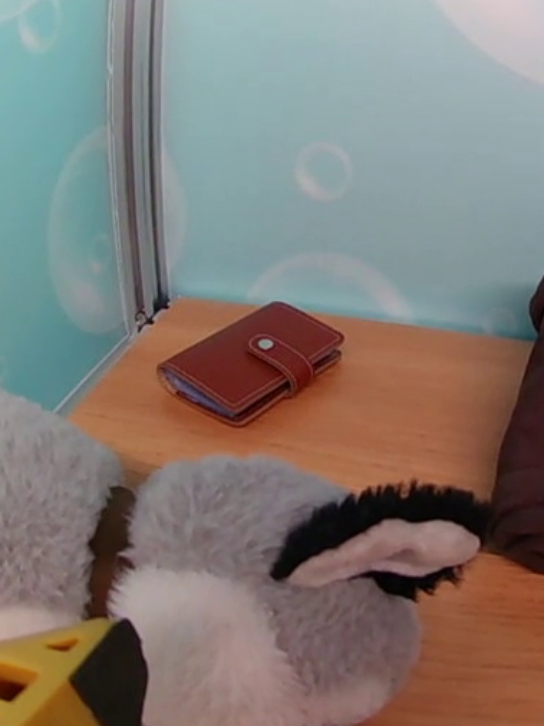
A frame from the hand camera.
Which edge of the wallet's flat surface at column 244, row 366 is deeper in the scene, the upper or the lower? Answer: upper
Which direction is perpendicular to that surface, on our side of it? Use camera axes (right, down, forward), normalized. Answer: x=-0.03, y=-0.82, z=-0.57
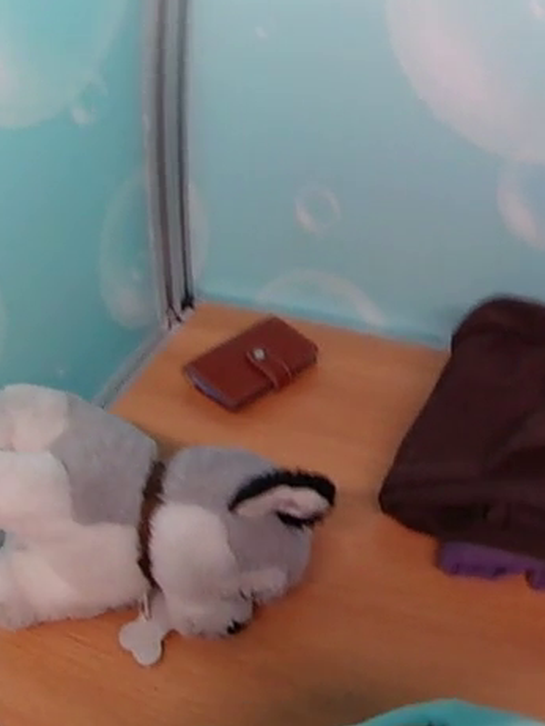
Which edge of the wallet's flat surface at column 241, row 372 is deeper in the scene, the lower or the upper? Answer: upper
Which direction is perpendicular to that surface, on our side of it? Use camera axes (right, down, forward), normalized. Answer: x=-0.04, y=-0.76, z=-0.64
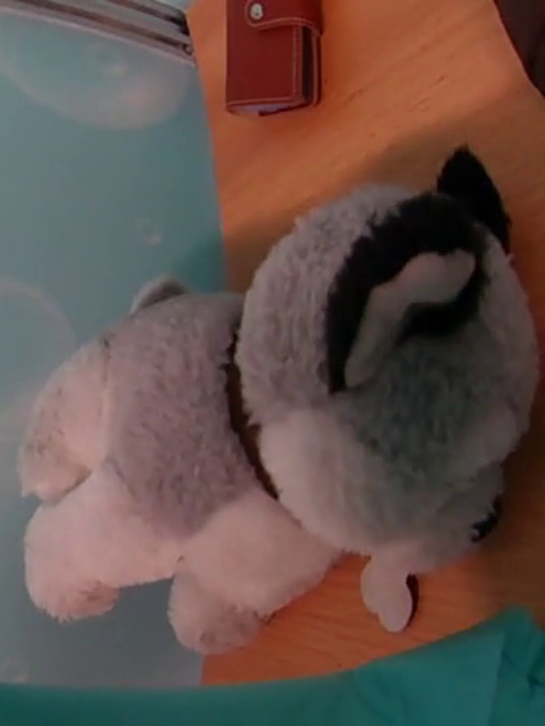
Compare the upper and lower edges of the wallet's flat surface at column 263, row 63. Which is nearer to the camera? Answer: lower
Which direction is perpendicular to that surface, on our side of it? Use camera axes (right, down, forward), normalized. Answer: x=-0.78, y=-0.07, z=-0.62
